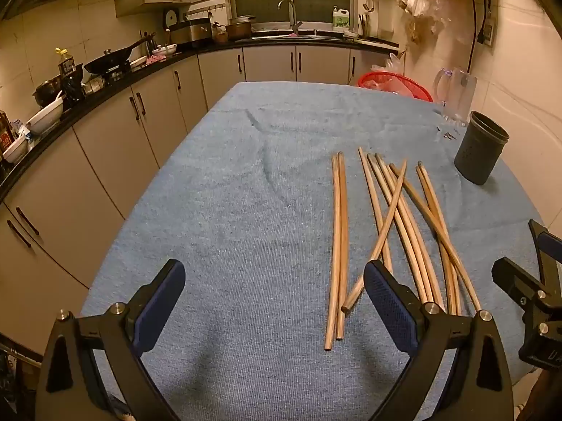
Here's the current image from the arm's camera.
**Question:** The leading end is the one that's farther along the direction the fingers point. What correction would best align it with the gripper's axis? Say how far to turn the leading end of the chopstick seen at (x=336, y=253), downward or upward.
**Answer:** turn it down by 30 degrees

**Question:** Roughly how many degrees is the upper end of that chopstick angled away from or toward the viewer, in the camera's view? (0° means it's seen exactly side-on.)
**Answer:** away by 40 degrees

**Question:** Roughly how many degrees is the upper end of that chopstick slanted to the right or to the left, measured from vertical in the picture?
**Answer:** right by 2 degrees

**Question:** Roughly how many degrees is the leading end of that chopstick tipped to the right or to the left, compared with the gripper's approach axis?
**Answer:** right by 13 degrees

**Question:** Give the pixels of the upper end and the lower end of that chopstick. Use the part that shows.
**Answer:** (x=335, y=154) and (x=328, y=350)

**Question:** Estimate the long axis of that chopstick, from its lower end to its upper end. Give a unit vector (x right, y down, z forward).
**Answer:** [0.17, -0.73, 0.66]

